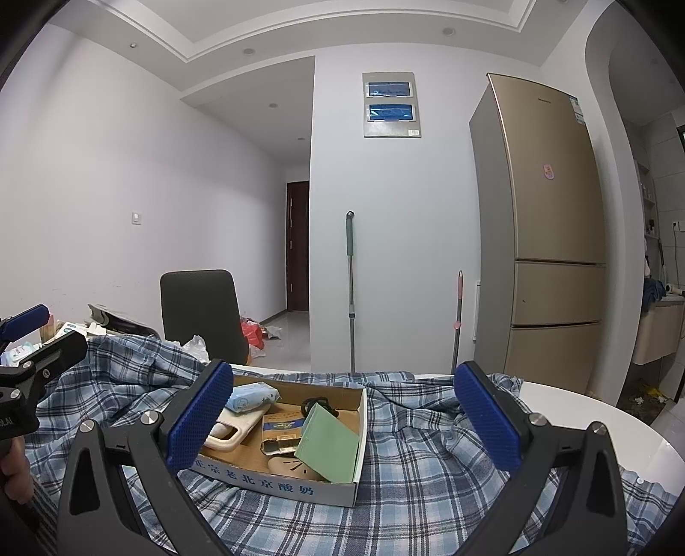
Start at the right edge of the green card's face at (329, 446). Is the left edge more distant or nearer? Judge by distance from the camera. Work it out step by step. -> Normal (right, down, forward): [0.67, -0.72, -0.17]
Result: Nearer
